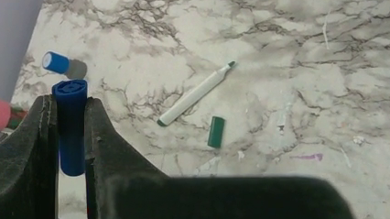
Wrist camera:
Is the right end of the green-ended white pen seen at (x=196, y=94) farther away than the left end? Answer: no
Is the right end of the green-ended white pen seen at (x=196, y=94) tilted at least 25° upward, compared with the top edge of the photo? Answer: yes
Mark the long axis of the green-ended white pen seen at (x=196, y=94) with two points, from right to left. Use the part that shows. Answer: (x=235, y=62) and (x=158, y=124)
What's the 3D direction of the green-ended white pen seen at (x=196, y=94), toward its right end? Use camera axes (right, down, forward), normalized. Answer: (0.72, -0.58, -0.38)
